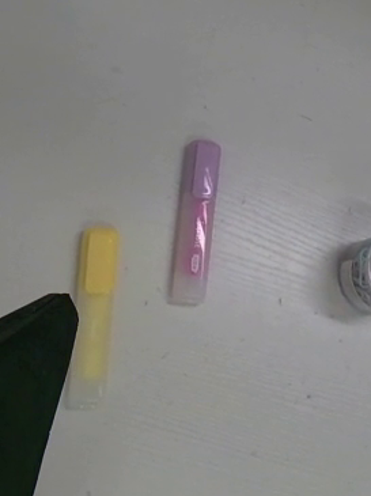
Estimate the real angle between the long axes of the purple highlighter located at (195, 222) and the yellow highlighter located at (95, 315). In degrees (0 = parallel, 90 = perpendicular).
3°
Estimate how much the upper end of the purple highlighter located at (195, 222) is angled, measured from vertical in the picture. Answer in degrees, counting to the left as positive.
-7
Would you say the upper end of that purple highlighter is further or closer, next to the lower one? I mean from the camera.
further
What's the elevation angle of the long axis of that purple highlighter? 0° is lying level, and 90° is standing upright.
2°
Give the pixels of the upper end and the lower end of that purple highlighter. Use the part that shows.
(205, 140) and (186, 304)
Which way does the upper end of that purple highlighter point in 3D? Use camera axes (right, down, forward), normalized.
(0.12, -0.98, 0.13)
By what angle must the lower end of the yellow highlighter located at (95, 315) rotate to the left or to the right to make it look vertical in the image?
turn it 6° right
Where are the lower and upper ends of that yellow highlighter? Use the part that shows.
(86, 408) and (104, 226)
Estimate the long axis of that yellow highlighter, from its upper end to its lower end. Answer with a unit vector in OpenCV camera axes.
(-0.08, 0.99, -0.10)
